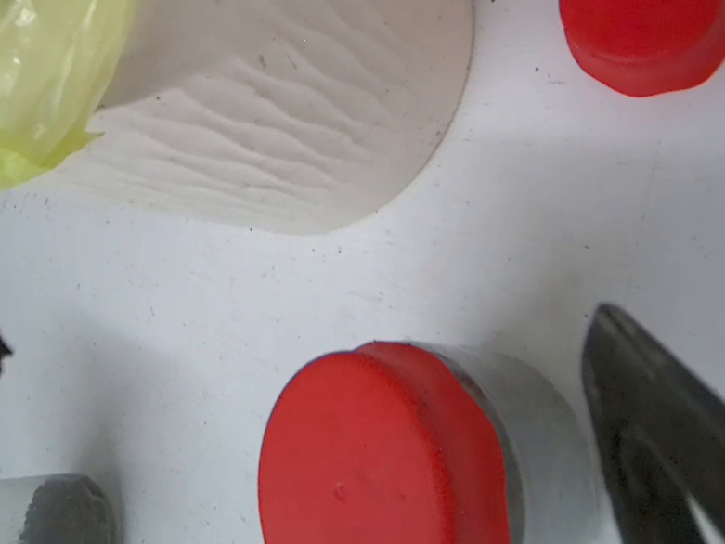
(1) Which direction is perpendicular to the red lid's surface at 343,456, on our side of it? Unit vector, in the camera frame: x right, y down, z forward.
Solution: (-0.51, -0.09, -0.86)
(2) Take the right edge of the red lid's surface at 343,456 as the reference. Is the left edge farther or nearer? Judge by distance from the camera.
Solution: Farther
